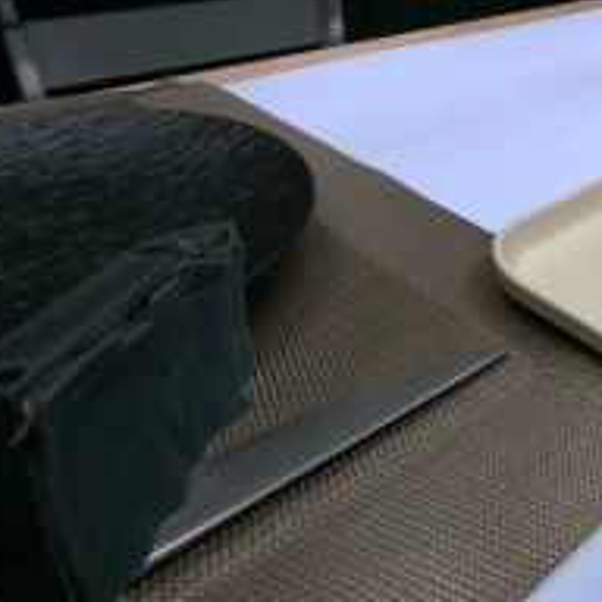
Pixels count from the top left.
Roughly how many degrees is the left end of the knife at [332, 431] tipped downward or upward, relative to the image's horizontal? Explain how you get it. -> Ends: left [131, 535]; right [498, 344]
Result: Downward by 27 deg
